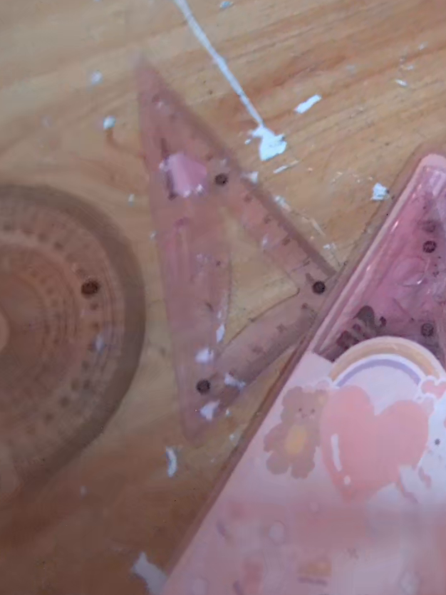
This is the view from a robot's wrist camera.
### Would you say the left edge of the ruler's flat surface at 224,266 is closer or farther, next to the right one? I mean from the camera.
farther

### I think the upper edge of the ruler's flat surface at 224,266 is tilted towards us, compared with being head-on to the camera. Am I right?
no

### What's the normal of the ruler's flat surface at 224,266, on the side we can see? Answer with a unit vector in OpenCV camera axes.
(-0.31, -0.32, -0.90)

